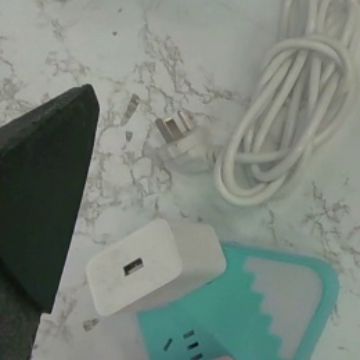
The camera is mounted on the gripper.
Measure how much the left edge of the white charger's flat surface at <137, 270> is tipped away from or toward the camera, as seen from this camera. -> away from the camera by 32°
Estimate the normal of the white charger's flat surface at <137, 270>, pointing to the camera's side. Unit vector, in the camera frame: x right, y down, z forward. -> x=-0.47, y=-0.13, z=-0.87
